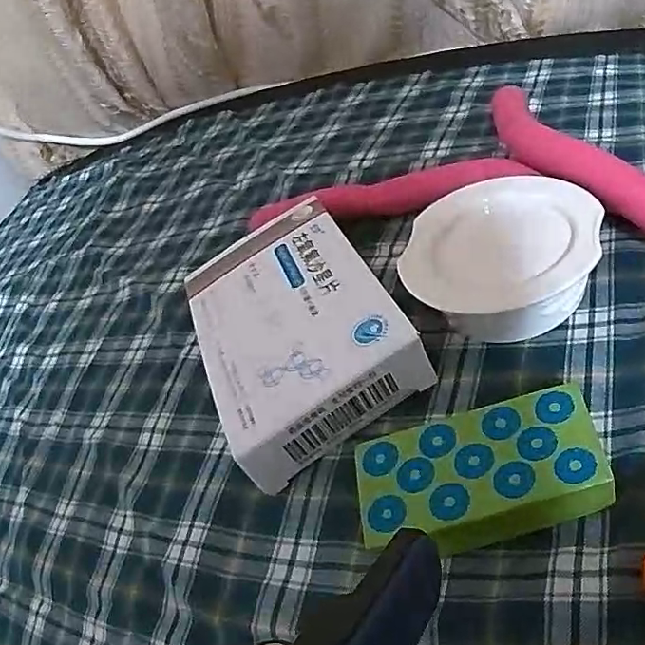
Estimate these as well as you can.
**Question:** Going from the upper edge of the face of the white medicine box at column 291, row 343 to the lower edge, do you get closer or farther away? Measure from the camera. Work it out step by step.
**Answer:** Normal (right, down, forward): [-0.40, -0.66, -0.64]
Result: closer

